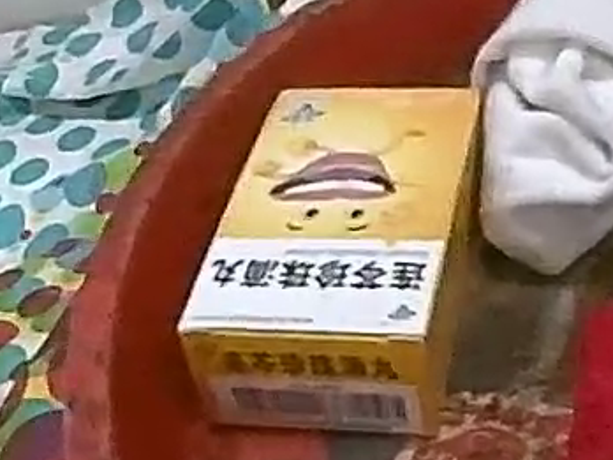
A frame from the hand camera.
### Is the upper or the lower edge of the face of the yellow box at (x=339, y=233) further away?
upper

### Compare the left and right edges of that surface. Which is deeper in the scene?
left

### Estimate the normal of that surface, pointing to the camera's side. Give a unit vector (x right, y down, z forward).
[-0.17, -0.76, -0.63]

